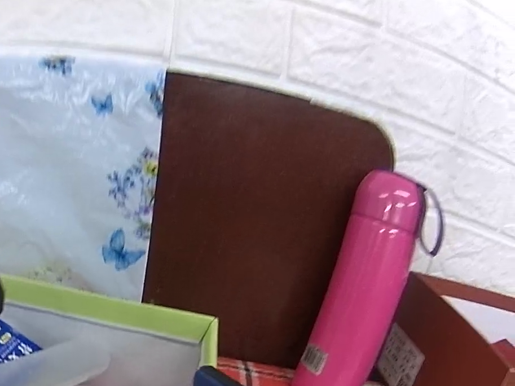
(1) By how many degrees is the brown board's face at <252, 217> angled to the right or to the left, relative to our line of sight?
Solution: 8° right.
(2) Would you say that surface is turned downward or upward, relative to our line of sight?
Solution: Down.
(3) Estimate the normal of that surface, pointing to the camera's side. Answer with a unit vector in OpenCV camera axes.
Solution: x=0.16, y=0.16, z=-0.97
